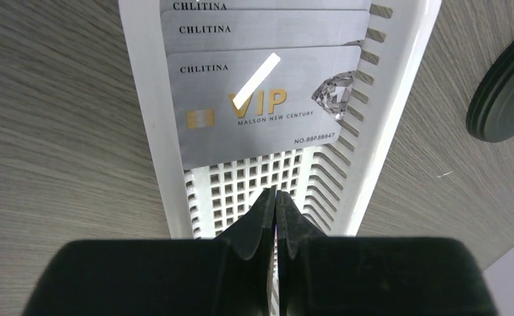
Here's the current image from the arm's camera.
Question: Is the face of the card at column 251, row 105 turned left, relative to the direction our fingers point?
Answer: No

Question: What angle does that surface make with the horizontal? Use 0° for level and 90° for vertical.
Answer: 2 degrees

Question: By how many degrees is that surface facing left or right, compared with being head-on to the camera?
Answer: 21 degrees right

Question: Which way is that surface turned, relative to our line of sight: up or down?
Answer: Down

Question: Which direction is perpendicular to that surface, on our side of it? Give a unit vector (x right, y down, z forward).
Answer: [0.33, 0.60, -0.73]

